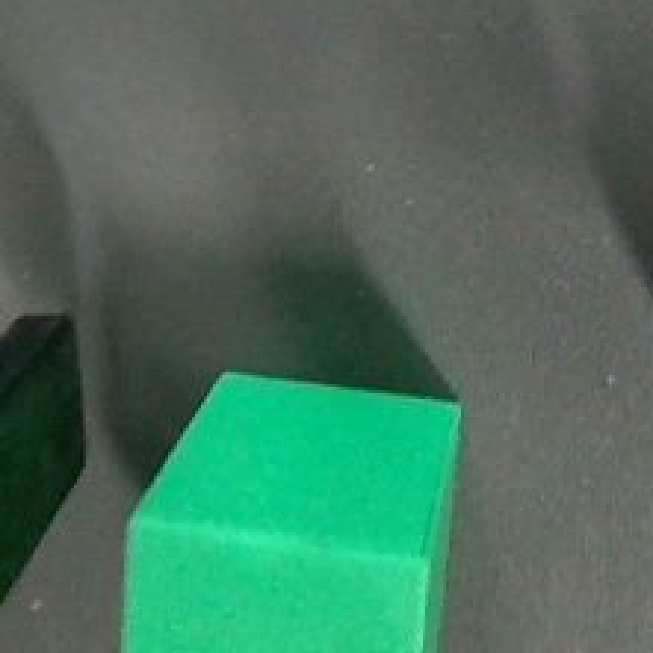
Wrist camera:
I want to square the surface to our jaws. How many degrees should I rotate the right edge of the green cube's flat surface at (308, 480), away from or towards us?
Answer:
turn it 7 degrees towards us
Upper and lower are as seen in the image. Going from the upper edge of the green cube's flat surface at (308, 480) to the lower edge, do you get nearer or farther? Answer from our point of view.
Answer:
nearer
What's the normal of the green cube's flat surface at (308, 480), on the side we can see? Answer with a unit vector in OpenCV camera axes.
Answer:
[0.05, -0.87, -0.49]
